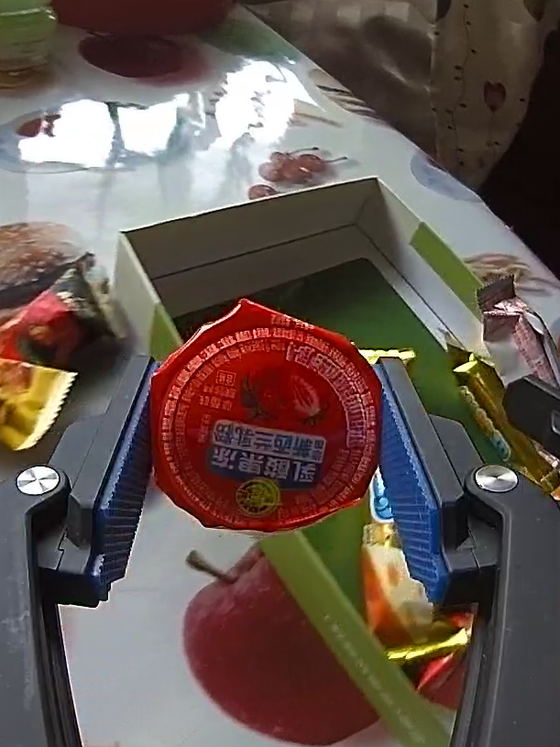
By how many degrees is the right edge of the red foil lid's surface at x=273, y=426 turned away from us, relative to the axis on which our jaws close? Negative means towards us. 2
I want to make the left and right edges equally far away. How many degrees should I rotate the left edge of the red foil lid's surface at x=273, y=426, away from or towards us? turn it away from us by 4°
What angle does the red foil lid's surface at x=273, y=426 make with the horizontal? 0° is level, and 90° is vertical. 37°
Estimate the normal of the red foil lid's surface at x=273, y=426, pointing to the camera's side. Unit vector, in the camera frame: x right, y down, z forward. (0.08, 0.06, -1.00)
